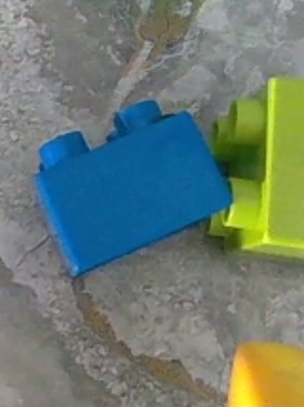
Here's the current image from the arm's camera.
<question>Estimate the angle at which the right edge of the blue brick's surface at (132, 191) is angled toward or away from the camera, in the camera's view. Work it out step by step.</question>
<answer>Normal (right, down, forward): (0.16, -0.12, -0.98)
Result: 8° away</answer>
